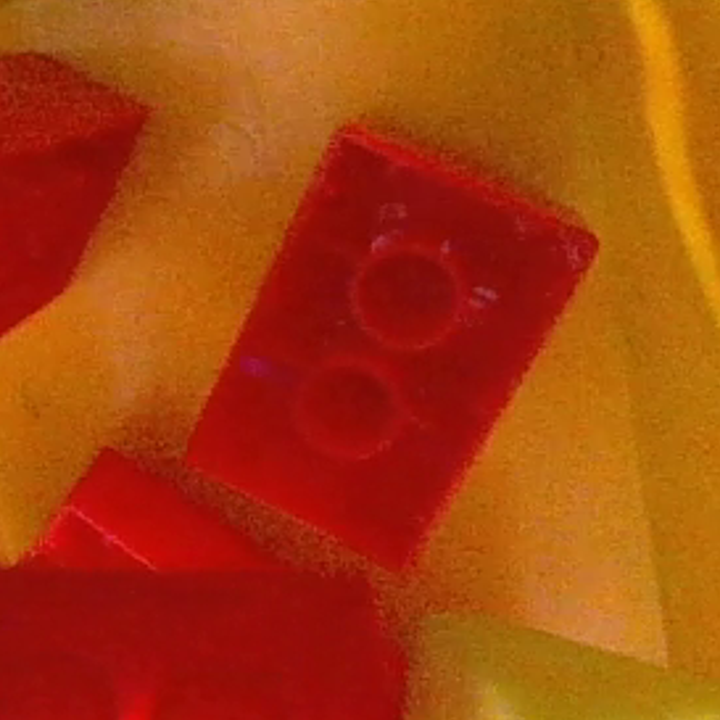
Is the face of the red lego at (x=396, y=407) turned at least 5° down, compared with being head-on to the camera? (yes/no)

yes

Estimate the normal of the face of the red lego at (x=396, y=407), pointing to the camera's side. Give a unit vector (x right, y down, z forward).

x=-0.10, y=0.28, z=-0.96

